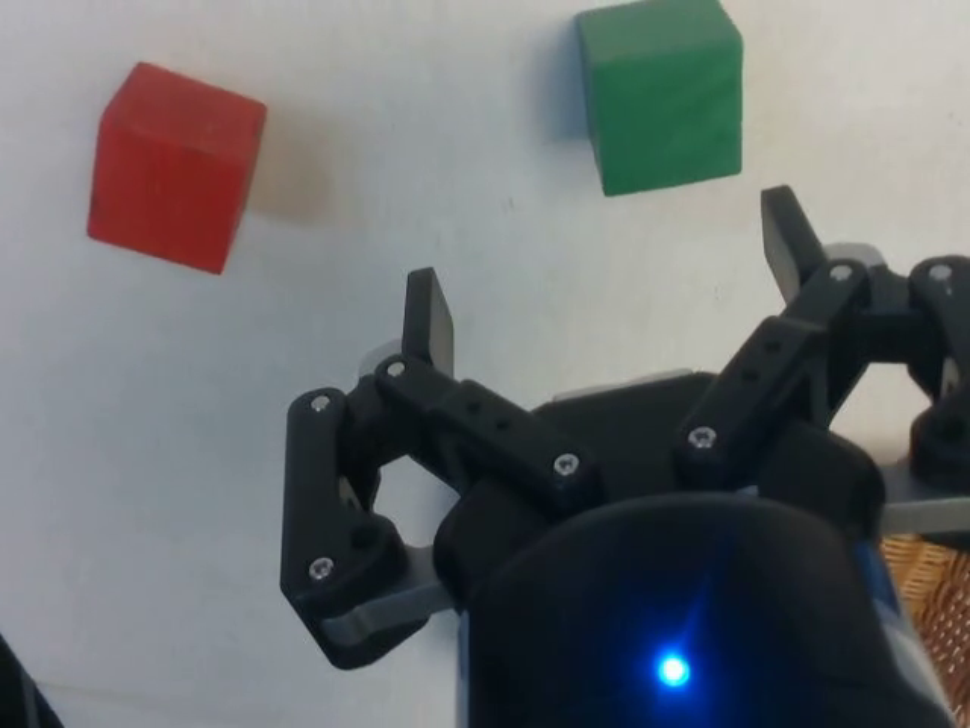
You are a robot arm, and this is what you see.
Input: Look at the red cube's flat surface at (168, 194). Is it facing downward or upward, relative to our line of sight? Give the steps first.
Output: Normal (right, down, forward): x=0.03, y=0.62, z=-0.78
Result: Downward
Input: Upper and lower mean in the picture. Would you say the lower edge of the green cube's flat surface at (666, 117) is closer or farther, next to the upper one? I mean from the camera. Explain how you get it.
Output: Normal (right, down, forward): x=-0.04, y=0.61, z=-0.79
Result: Farther
